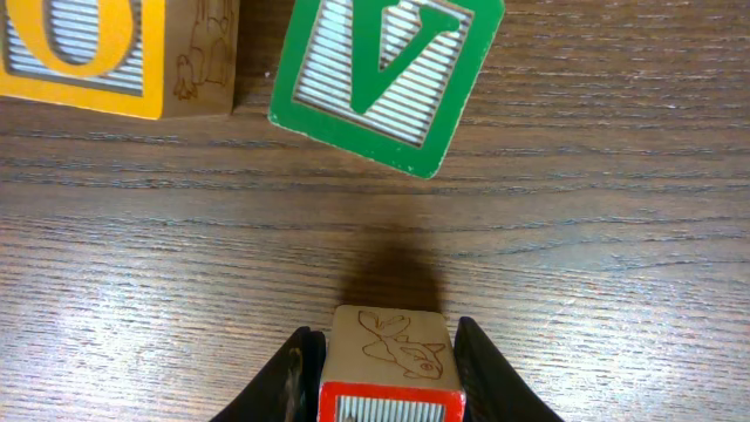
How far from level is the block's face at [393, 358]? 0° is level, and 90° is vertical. 90°
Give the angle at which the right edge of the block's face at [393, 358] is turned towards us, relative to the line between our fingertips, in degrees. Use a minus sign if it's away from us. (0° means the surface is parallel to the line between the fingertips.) -4
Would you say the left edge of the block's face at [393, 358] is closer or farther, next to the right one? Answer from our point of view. closer
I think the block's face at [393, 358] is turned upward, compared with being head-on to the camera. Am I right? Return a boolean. true
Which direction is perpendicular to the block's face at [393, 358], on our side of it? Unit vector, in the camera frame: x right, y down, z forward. x=0.07, y=-0.96, z=-0.26
